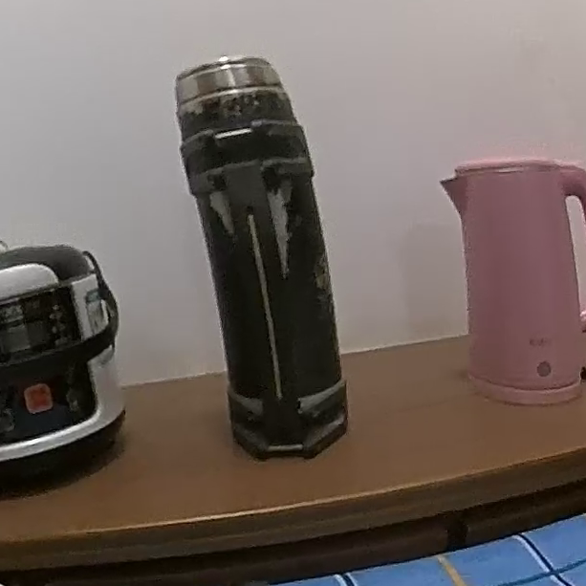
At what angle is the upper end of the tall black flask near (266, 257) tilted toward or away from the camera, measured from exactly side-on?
4 degrees toward
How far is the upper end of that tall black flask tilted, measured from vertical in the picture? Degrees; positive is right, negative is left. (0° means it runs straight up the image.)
-10
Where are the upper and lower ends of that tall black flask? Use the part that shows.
(219, 59) and (288, 459)
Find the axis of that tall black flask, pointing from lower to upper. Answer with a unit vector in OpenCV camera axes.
x=-0.12, y=-0.99, z=-0.12
